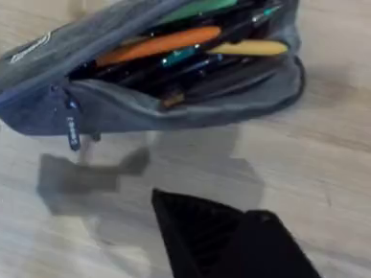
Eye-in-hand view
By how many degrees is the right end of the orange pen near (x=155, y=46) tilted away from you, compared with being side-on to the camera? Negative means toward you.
-2
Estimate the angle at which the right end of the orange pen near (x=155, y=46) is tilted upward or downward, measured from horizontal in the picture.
14° up
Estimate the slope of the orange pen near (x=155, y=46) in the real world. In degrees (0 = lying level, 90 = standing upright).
4°
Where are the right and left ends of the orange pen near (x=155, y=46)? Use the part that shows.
(x=220, y=30) and (x=96, y=61)
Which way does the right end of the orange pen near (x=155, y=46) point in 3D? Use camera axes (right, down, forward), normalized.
x=0.99, y=-0.16, z=0.00
